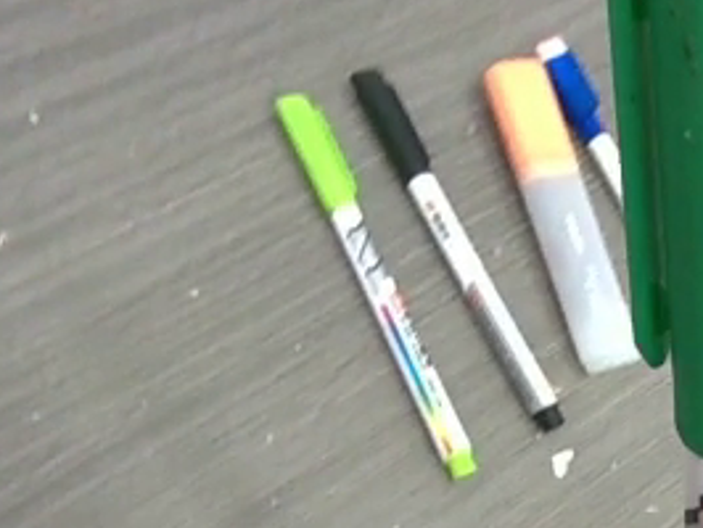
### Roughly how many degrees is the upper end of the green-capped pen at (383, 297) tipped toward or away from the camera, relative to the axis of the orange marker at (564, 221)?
Away by 2°

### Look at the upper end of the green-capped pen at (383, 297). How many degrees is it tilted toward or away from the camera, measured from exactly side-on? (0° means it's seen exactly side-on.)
Away by 19°

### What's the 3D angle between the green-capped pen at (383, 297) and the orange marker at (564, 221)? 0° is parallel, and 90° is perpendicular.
5°

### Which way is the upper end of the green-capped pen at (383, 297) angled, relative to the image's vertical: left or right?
Left

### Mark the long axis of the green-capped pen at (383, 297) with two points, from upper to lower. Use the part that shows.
(290, 94) and (465, 477)

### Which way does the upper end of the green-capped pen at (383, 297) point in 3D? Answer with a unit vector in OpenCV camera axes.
[-0.35, -0.87, 0.35]

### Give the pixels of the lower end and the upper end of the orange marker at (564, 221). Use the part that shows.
(615, 368) and (508, 59)

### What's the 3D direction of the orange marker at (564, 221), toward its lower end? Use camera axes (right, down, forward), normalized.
[0.28, 0.91, -0.32]

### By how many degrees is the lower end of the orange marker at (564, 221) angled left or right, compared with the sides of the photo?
Right by 19°

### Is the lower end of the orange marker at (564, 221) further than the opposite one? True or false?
False

